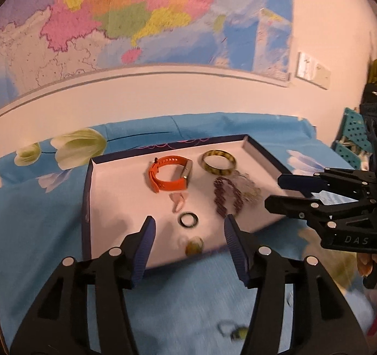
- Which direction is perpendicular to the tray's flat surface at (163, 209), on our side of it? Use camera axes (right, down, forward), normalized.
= (0.08, -0.73, -0.67)
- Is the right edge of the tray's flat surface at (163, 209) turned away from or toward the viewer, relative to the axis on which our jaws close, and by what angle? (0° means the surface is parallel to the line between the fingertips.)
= 4° away
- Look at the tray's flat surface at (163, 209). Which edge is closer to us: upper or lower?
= lower
